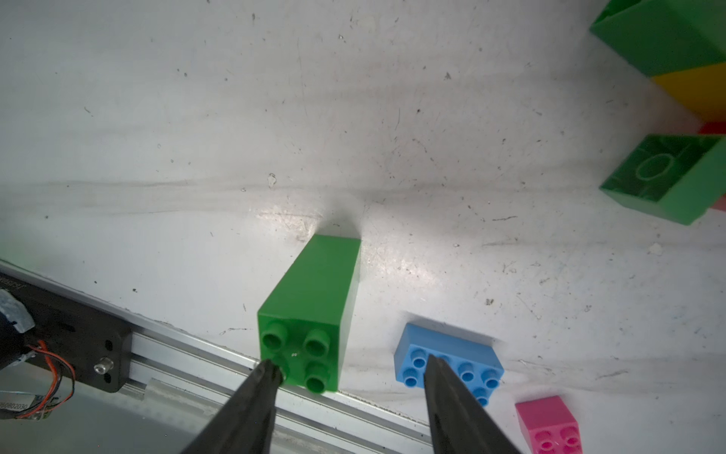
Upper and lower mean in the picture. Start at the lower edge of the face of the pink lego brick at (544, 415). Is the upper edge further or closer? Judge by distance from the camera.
further
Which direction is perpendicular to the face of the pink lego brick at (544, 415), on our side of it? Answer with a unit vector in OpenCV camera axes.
x=-0.36, y=-0.89, z=-0.28
